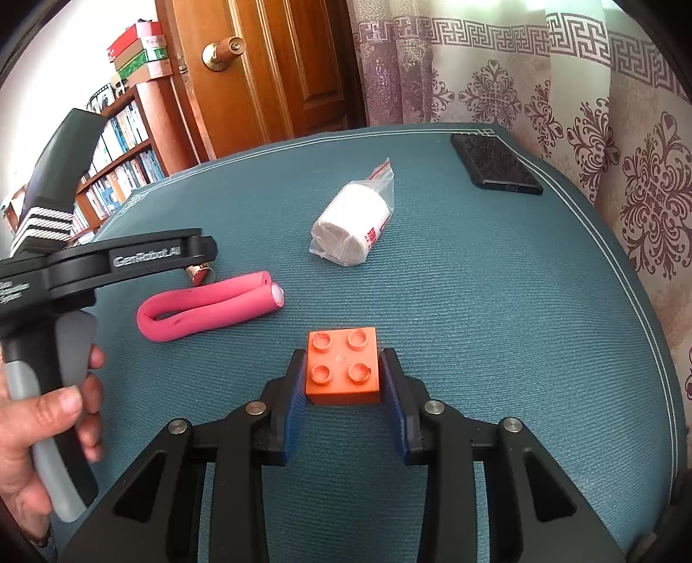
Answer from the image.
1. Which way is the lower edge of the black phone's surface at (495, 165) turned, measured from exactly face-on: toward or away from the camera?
Toward the camera.
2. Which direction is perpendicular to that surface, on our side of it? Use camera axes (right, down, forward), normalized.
x=-0.16, y=-0.67, z=-0.73
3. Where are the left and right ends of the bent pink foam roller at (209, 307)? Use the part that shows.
(137, 327) and (282, 287)
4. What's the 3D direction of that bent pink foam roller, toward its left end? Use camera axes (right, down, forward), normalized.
x=-0.97, y=0.24, z=0.01
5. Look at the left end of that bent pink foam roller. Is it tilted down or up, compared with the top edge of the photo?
Down.
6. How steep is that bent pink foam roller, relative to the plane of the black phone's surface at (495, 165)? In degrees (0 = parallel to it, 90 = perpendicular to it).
1°.
